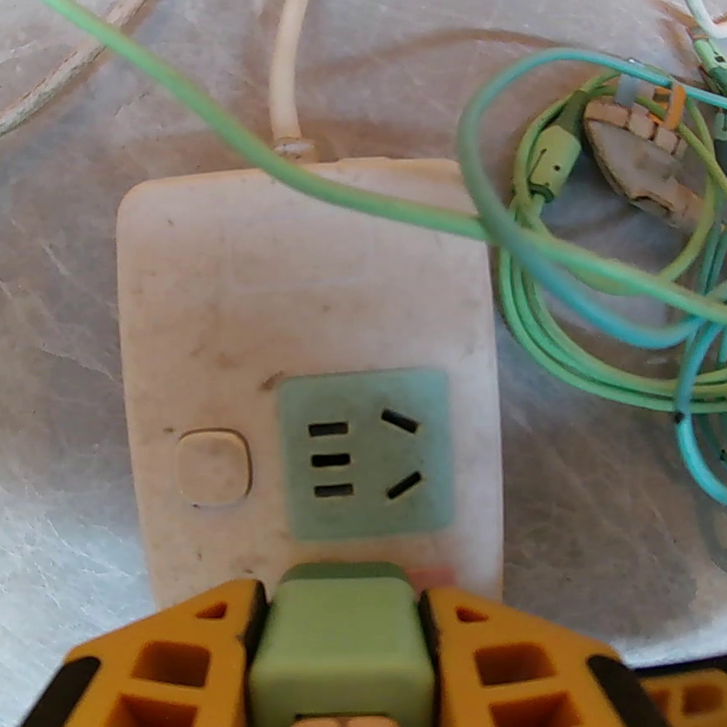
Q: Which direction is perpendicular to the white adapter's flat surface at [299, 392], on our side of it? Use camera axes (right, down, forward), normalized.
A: x=0.10, y=0.01, z=-1.00
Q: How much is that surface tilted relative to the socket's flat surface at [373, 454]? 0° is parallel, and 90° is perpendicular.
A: 0°.
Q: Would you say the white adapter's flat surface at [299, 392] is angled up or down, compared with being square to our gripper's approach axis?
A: Up.
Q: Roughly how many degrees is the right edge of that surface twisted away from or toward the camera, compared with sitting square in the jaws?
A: Toward by 1°.
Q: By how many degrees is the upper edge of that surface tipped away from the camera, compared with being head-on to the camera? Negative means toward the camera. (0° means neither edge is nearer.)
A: -4
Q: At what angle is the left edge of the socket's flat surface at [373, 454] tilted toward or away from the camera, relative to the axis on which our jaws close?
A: Away by 1°.
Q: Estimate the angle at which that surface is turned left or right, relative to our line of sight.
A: Right by 7°.
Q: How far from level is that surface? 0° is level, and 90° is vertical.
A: 1°.
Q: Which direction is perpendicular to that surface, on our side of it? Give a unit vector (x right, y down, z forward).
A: x=0.10, y=0.01, z=-0.99
